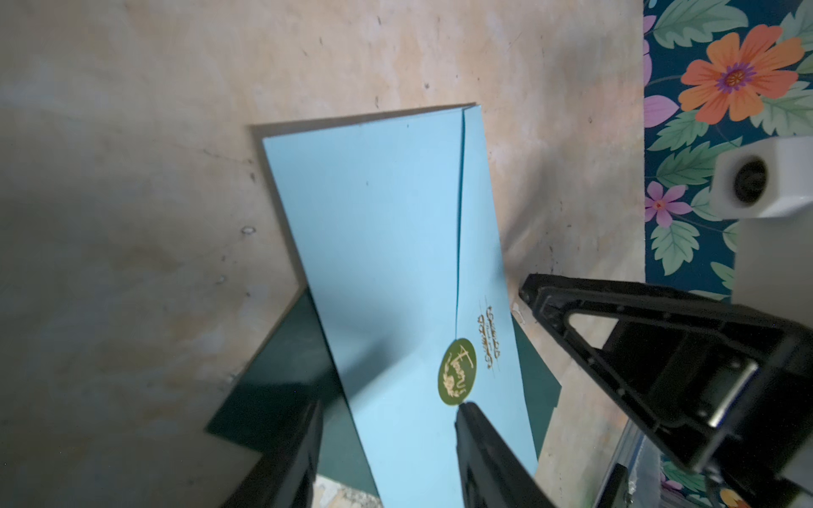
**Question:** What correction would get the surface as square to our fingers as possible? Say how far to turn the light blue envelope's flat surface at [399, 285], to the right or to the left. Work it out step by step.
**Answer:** Normal (right, down, forward): [0.65, 0.06, -0.76]
Fingers: [-0.04, -0.45, 0.89]
Result: turn it 40 degrees to the left

